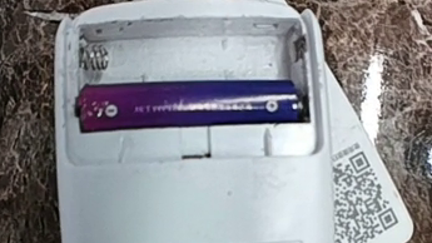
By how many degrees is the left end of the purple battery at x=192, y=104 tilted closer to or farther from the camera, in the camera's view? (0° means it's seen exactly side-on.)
closer to the camera by 5°
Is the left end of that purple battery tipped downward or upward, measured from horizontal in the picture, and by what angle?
downward by 2°
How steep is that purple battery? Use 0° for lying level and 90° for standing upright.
7°
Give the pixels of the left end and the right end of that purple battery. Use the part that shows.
x=76, y=111 and x=307, y=102
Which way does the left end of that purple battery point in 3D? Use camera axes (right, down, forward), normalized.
(-0.99, 0.03, -0.13)
